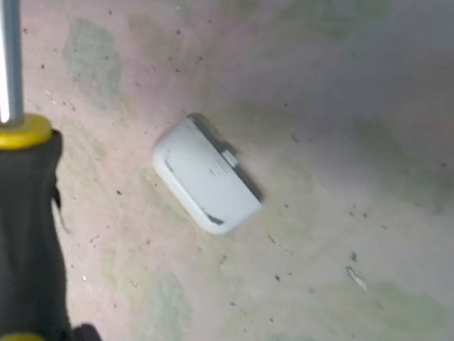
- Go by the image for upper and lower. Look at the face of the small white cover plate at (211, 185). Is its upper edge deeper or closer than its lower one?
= closer
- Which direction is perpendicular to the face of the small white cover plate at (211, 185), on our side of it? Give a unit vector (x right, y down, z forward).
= x=0.20, y=0.11, z=-0.98
